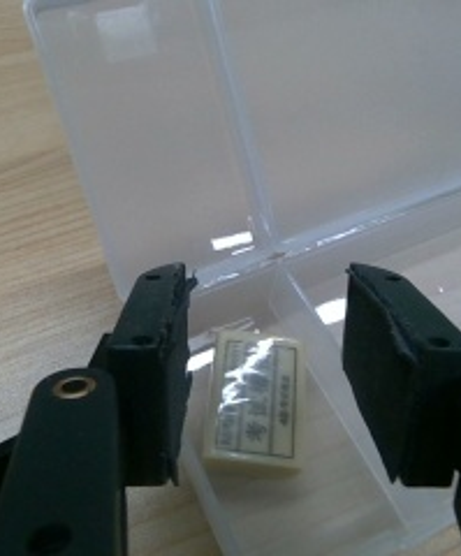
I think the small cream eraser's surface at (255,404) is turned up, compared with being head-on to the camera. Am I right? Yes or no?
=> yes
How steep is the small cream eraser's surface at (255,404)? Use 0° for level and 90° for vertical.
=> 4 degrees
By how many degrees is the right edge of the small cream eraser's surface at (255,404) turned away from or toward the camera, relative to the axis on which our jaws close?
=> away from the camera by 3 degrees
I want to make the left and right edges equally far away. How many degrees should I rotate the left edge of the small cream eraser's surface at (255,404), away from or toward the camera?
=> turn it away from the camera by 7 degrees
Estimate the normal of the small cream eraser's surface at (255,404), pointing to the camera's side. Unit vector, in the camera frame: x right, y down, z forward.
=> x=0.07, y=-0.60, z=-0.80
